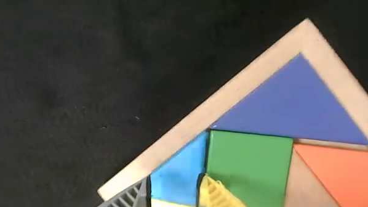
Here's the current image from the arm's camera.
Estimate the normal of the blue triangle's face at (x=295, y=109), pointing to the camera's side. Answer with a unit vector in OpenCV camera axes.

(-0.08, -0.01, -1.00)

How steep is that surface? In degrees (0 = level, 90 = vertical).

2°

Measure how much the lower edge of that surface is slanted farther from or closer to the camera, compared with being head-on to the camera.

1° farther

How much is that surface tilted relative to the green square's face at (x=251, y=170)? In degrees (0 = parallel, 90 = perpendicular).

1°

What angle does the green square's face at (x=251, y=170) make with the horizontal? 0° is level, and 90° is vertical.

3°

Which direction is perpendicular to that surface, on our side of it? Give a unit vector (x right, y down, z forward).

(-0.08, -0.02, -1.00)

